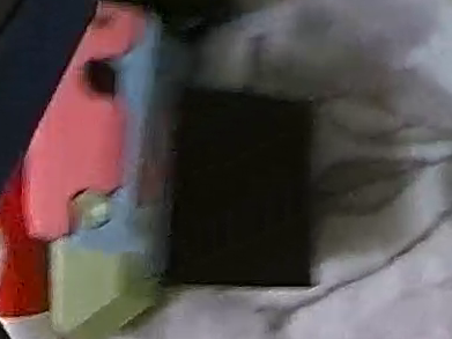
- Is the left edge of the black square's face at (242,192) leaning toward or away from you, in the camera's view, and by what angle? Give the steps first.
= Normal (right, down, forward): x=0.33, y=0.02, z=-0.94
Result: toward me by 21°
